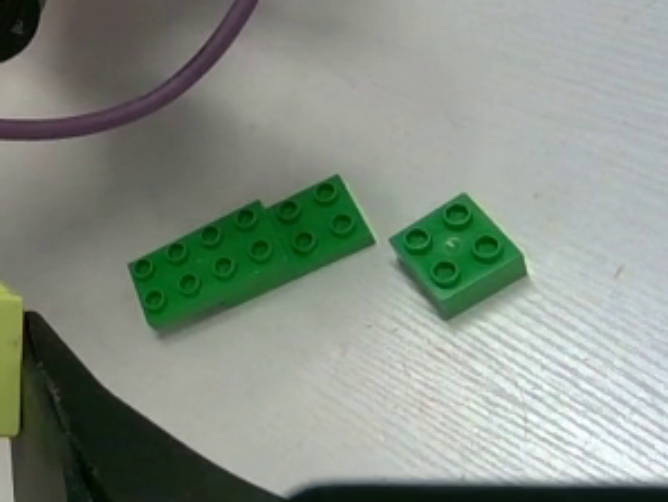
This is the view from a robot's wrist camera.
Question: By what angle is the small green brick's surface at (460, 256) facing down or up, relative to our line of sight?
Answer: 20° up

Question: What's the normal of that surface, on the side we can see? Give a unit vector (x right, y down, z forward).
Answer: (-0.22, -0.35, -0.91)

